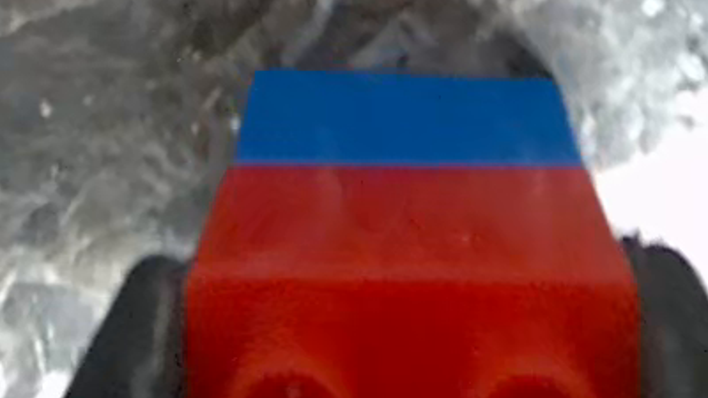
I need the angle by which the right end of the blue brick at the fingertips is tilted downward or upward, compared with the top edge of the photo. 1° down
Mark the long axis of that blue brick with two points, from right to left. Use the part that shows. (580, 124) and (237, 118)
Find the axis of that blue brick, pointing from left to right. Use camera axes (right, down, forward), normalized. (1.00, 0.02, -0.01)
